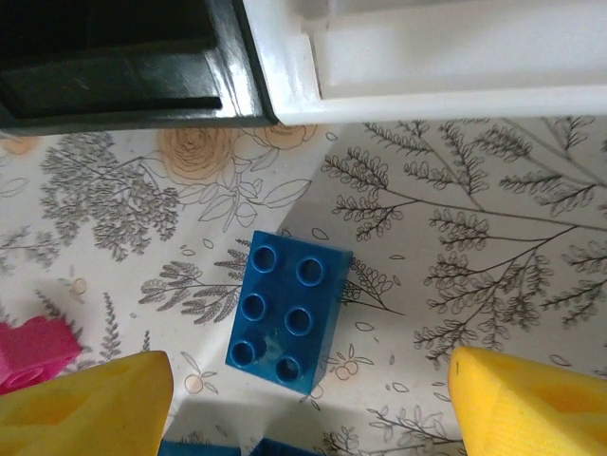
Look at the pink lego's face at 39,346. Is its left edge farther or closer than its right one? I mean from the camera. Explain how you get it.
Normal (right, down, forward): x=0.80, y=-0.57, z=-0.20
Result: Closer.
